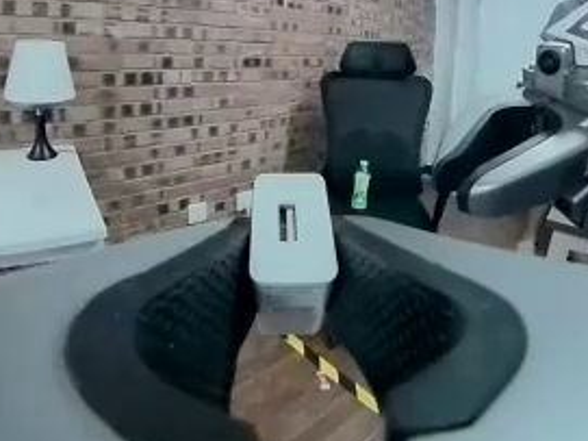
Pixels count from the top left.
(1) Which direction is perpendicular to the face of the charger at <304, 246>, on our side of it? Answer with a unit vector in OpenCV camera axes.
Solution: (0.00, -0.60, -0.80)
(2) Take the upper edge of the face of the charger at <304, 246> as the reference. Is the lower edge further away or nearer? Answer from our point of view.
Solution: Nearer
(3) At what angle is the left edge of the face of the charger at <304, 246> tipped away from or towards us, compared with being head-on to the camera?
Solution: 1° towards
